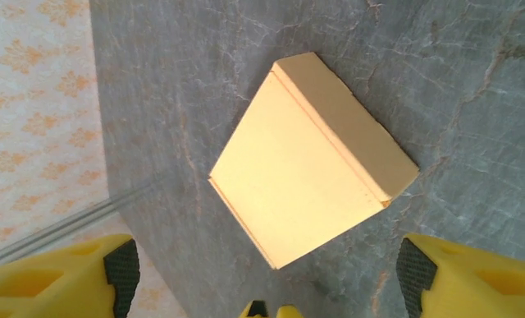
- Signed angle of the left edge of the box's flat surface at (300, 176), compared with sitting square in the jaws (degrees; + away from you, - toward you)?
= 45
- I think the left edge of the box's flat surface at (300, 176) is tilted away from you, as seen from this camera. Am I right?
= Yes
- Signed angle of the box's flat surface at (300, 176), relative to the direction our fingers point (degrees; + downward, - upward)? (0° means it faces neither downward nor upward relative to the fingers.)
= 2
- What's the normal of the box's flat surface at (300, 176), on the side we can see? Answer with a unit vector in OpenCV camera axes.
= [-0.71, 0.40, -0.58]
